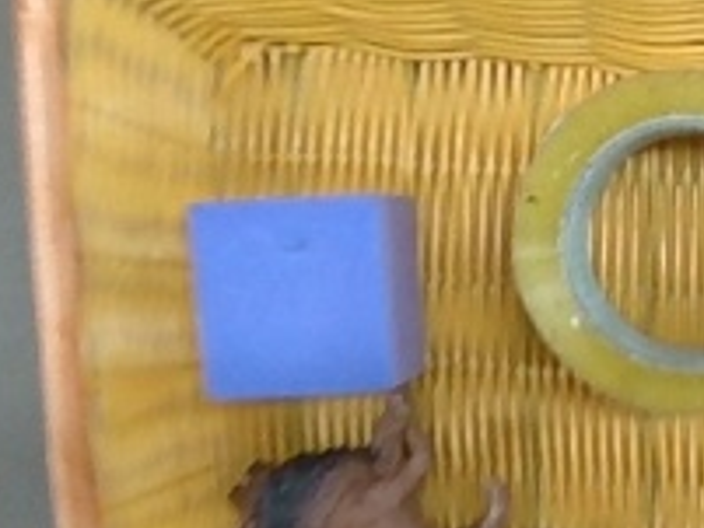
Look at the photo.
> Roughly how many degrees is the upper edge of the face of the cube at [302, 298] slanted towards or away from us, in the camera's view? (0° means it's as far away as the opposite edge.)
towards us by 3 degrees
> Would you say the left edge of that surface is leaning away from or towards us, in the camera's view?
away from us
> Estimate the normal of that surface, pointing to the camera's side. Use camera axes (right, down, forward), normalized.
x=-0.20, y=0.02, z=-0.98
